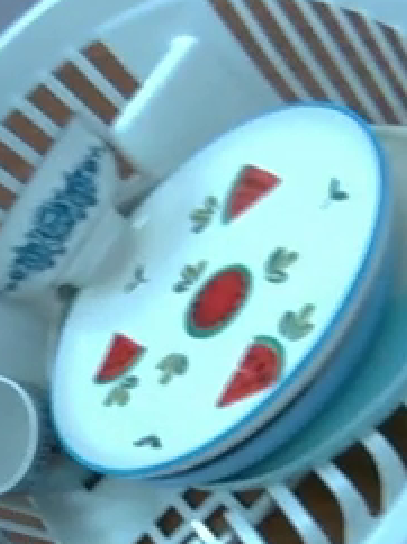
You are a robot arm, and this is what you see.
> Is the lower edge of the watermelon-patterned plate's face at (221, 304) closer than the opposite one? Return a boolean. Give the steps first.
Normal (right, down, forward): x=-0.67, y=-0.53, z=-0.52
Result: True
